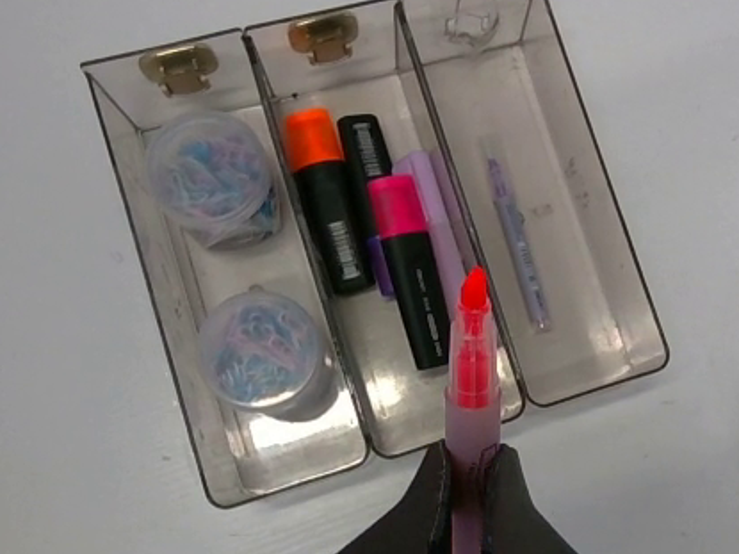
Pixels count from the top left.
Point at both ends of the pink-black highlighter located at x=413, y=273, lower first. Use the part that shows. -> x=437, y=367 and x=388, y=176
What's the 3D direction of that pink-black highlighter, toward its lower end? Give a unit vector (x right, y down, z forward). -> (0.24, 0.96, -0.15)
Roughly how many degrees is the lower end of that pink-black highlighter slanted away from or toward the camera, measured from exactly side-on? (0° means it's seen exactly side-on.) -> toward by 8 degrees
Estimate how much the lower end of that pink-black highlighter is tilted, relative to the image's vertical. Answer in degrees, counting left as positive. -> -14
